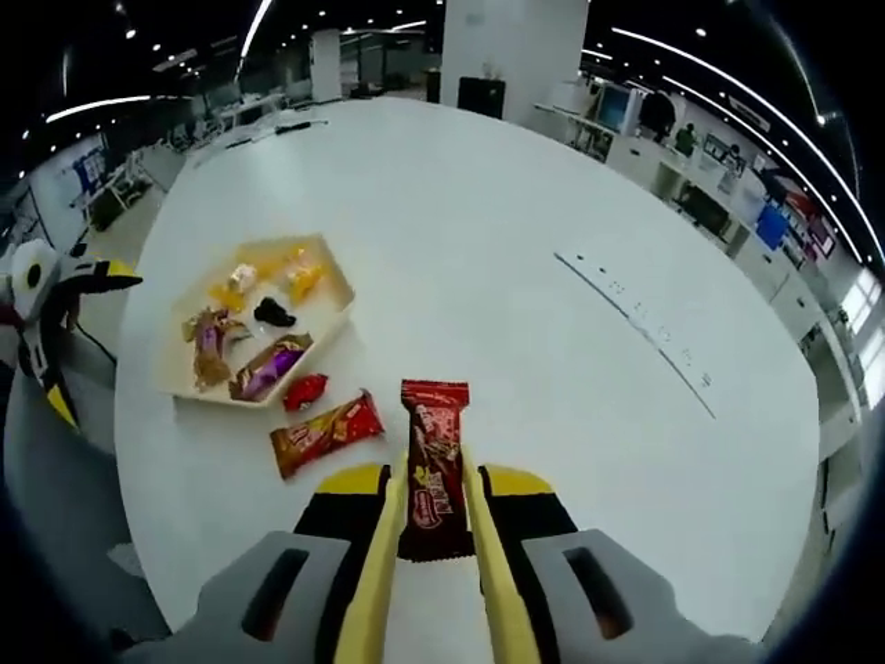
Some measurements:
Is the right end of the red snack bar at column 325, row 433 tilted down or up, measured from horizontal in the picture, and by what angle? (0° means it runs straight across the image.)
Up by 24 degrees
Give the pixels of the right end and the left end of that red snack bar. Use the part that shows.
column 378, row 410 and column 271, row 456
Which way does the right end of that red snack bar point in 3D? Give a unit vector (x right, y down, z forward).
x=0.87, y=-0.38, z=0.33
